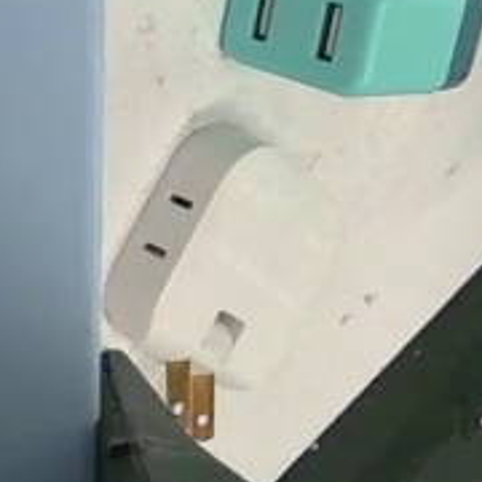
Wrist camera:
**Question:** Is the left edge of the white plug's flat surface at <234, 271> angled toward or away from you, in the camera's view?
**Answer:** toward

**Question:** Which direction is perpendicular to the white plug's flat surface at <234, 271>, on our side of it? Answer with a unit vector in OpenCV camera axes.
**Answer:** [0.75, 0.37, -0.55]

